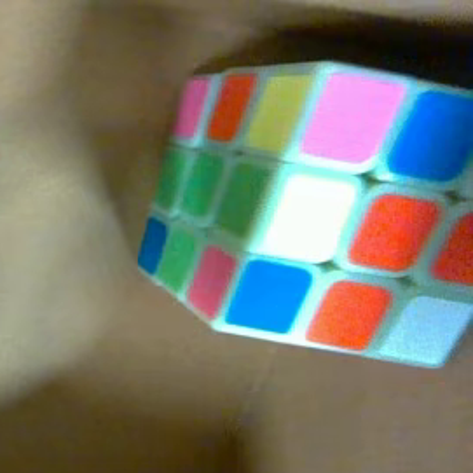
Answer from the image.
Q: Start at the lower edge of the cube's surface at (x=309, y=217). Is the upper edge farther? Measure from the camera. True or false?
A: False.
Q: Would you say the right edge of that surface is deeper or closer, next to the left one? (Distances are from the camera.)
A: Deeper.
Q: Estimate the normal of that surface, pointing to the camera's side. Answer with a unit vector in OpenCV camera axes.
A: [0.43, 0.28, -0.86]
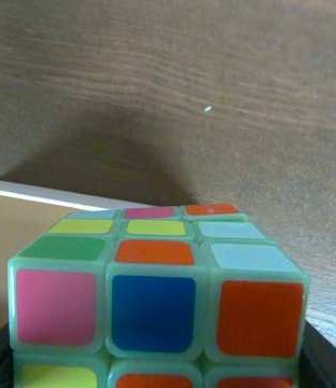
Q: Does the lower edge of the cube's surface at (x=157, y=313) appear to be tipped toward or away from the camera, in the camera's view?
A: Away.
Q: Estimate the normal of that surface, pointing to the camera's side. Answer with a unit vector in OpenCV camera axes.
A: [0.01, 0.13, -0.99]
